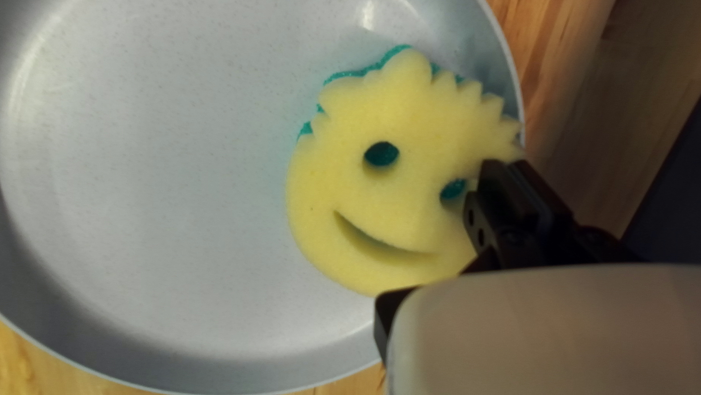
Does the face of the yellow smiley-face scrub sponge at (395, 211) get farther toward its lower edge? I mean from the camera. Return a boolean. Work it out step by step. Normal (right, down, forward): x=0.02, y=0.35, z=-0.94
Result: true
